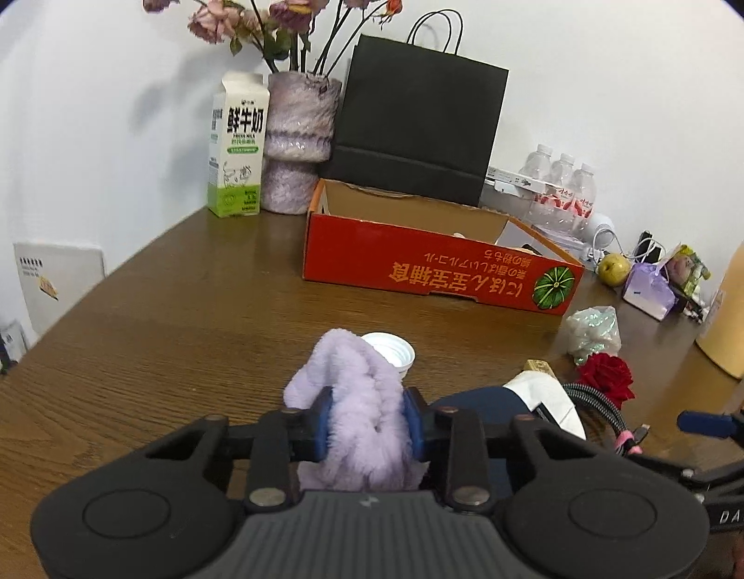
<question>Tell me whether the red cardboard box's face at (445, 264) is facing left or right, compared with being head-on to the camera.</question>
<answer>right</answer>
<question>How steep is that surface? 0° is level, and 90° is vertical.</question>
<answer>88 degrees</answer>
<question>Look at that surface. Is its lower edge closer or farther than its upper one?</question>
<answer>farther</answer>
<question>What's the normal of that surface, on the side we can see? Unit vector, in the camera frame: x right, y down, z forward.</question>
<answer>x=0.08, y=0.49, z=-0.87</answer>
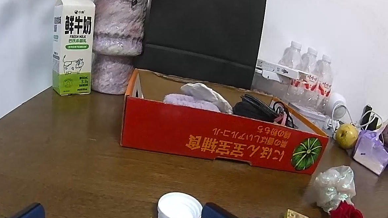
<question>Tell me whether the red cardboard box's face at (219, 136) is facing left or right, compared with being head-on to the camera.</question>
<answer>right</answer>
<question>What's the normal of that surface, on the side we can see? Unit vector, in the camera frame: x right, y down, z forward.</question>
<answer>x=0.15, y=0.36, z=-0.92</answer>
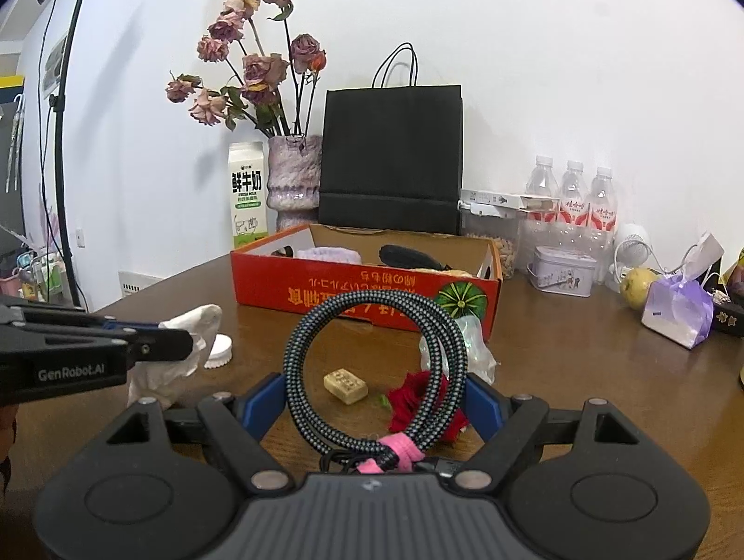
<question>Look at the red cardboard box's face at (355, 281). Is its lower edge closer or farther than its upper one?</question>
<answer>farther</answer>
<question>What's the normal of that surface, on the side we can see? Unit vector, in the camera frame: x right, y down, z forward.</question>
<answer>x=-0.29, y=0.35, z=-0.89</answer>
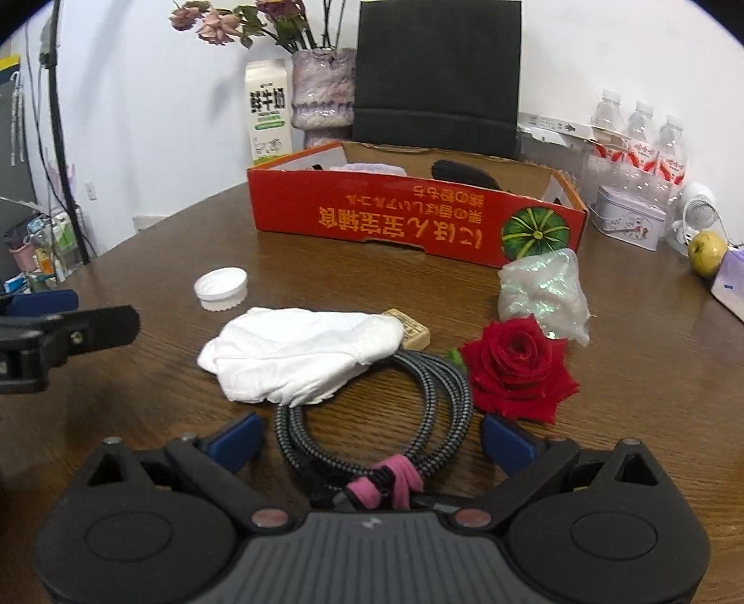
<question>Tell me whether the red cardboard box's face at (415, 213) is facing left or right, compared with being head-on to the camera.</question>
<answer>left</answer>
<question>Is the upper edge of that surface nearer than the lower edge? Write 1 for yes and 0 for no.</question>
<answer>1</answer>
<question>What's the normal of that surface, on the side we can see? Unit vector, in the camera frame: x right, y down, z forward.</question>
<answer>x=-0.36, y=0.55, z=-0.76</answer>
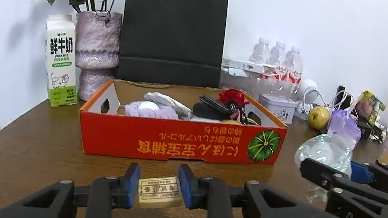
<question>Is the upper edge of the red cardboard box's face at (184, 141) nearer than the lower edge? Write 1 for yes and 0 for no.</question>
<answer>1</answer>
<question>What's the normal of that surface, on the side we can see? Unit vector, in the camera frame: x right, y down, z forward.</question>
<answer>x=0.15, y=0.38, z=-0.91</answer>
